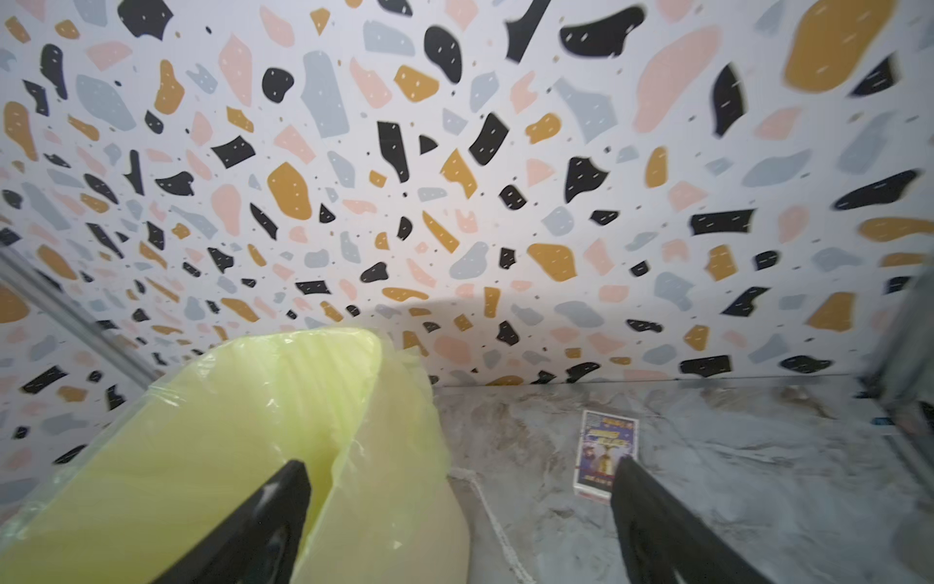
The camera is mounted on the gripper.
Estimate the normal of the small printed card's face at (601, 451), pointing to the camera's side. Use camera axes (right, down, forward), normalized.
[-0.28, -0.77, -0.57]
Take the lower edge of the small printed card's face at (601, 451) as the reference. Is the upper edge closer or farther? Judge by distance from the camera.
Farther.
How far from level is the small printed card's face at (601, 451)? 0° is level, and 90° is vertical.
0 deg.
